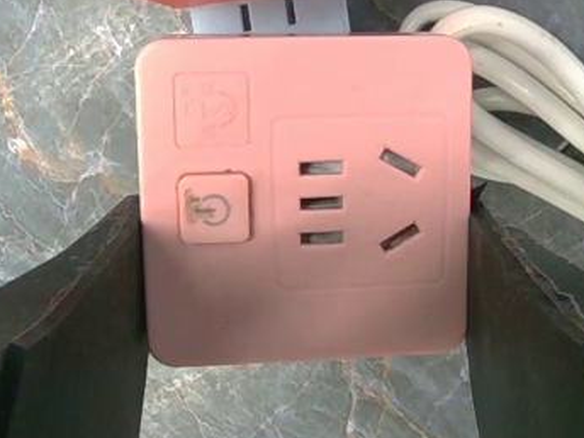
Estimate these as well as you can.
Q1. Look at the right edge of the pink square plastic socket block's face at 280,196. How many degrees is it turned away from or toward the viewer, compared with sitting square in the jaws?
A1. Away by 6°.

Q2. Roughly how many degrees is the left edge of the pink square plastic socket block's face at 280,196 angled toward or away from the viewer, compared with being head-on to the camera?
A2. Toward by 3°.

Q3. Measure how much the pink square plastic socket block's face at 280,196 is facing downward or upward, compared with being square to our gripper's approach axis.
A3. Up by 44°.

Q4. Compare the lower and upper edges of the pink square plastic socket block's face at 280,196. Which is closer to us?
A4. Upper.

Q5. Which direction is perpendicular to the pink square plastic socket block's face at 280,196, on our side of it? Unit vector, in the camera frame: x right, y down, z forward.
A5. (0.07, 0.23, -0.97)

